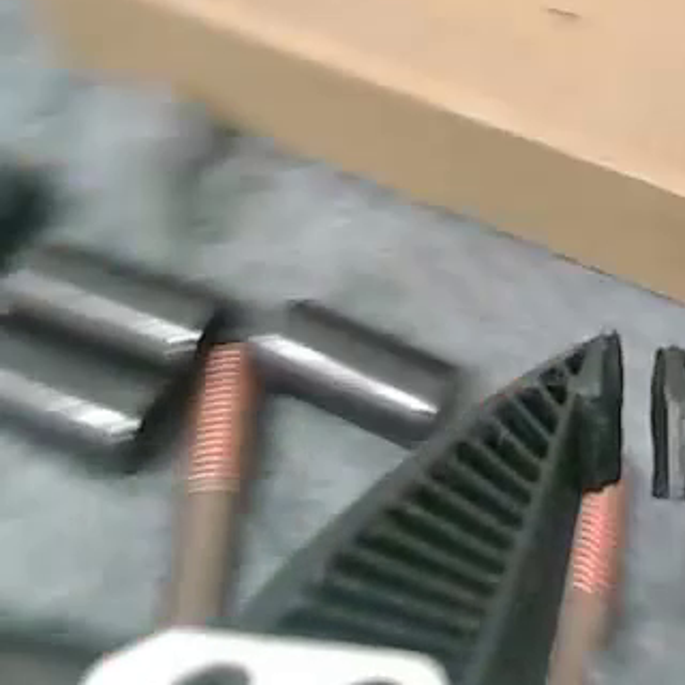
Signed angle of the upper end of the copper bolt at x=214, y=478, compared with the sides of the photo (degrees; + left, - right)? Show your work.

Ends: upper x=233, y=343; lower x=194, y=624
Result: -8

